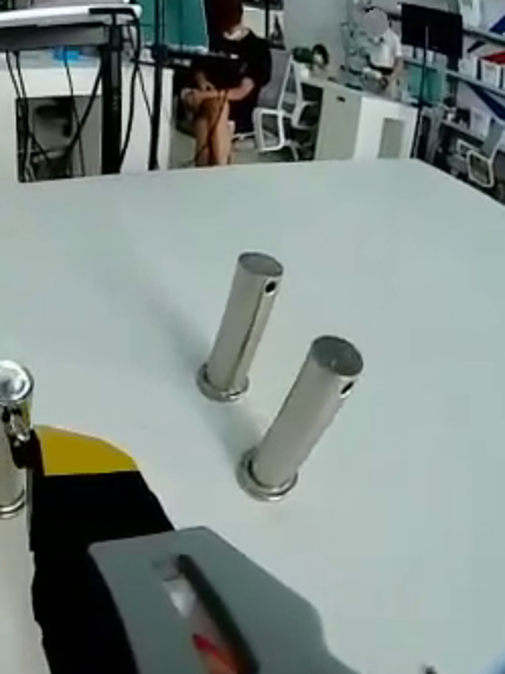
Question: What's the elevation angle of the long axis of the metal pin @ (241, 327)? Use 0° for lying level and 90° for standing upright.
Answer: 89 degrees

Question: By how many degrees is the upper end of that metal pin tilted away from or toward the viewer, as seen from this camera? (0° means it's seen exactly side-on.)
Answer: toward by 34 degrees

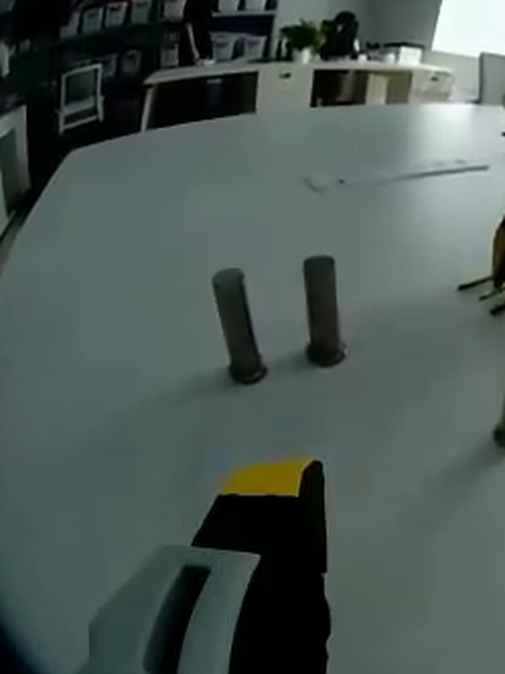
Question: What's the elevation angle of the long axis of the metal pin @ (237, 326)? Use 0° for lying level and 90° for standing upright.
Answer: 89 degrees

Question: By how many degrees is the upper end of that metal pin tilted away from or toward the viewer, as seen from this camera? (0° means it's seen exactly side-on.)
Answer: toward by 35 degrees

